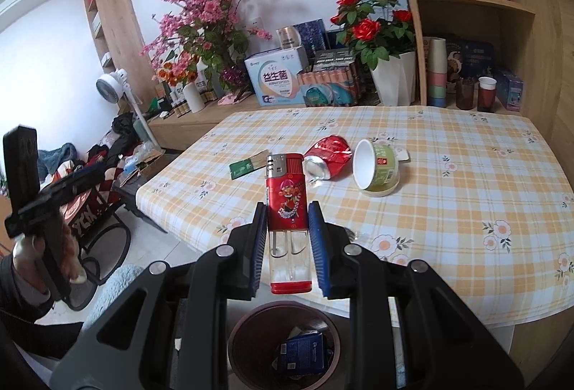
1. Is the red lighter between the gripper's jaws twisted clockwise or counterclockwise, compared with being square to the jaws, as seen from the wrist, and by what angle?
5° CCW
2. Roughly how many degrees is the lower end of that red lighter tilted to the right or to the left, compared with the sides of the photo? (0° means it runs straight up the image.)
4° right
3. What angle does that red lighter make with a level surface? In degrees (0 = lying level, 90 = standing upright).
32°
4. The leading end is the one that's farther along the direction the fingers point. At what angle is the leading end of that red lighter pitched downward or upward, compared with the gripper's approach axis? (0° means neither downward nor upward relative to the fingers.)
51° up
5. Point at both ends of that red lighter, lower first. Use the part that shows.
(293,293) and (283,153)
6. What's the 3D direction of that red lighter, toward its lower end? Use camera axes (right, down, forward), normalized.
(0.07, 0.97, -0.24)
